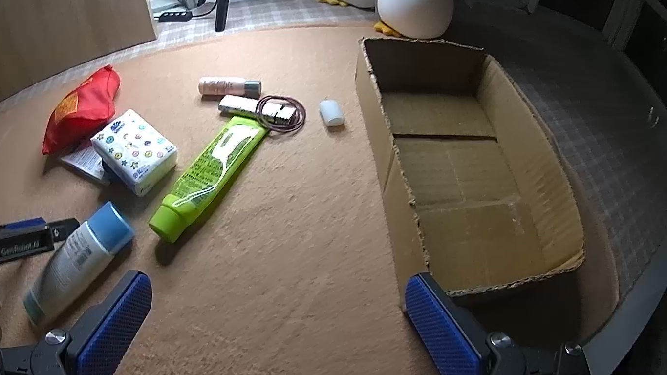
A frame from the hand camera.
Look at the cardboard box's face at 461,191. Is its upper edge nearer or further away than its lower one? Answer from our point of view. Further away.
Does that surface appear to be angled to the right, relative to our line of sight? Yep.
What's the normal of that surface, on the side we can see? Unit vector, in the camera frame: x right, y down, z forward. [0.09, -0.53, -0.84]
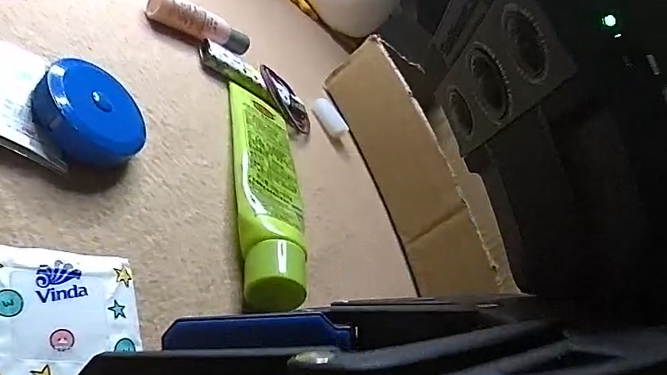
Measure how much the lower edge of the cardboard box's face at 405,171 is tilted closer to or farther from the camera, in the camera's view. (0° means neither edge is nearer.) 6° closer to the camera.
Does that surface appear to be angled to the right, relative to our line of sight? Nope.
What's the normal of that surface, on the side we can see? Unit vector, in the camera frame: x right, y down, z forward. [-0.59, -0.05, -0.80]
